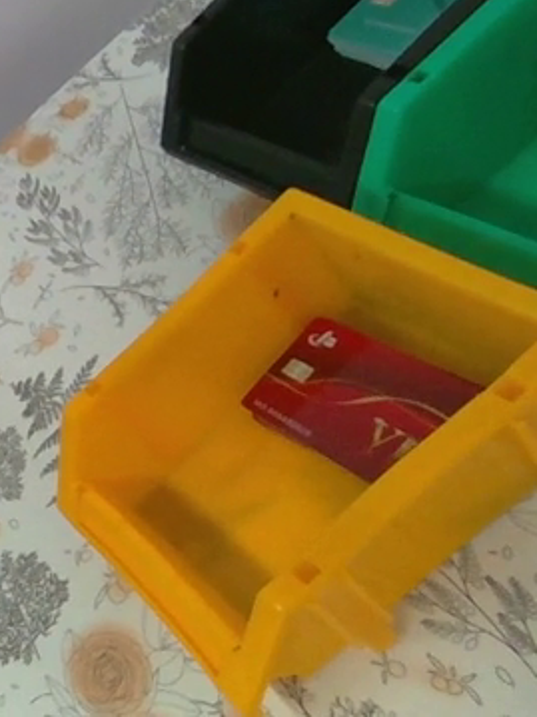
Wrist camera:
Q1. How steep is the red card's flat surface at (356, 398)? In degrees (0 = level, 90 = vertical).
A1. 2°.

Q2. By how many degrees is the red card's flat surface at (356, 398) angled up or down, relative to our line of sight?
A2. Up by 25°.

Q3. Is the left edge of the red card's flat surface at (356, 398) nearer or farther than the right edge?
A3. Farther.

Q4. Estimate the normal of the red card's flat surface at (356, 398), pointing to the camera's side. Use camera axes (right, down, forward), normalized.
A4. x=-0.30, y=-0.44, z=-0.85

